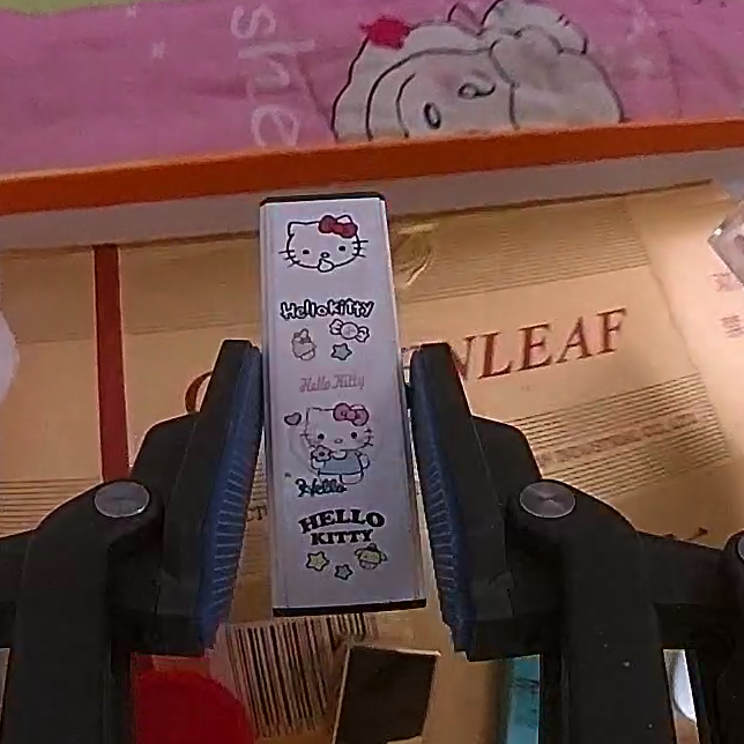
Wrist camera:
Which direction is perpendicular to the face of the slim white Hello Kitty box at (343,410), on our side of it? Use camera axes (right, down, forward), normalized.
x=0.12, y=-0.30, z=-0.95
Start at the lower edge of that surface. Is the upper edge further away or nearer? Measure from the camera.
Further away.
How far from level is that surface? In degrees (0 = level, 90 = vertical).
2°.
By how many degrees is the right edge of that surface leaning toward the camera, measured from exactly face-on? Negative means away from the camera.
-5
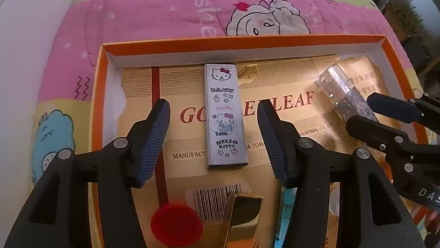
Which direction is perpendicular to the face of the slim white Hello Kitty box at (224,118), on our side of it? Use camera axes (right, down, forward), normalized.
x=0.20, y=-0.32, z=-0.93
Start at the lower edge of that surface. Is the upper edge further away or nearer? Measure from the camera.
Further away.
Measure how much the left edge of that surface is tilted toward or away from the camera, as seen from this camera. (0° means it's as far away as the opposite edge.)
Toward by 13°.
